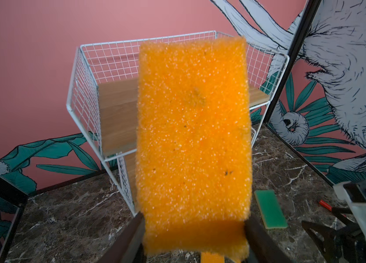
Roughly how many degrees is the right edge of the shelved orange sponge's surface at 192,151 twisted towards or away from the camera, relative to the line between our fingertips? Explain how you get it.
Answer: Normal (right, down, forward): [-0.09, -0.06, -0.99]
Line between the fingertips: [1.00, 0.00, -0.05]
Result: 2 degrees towards
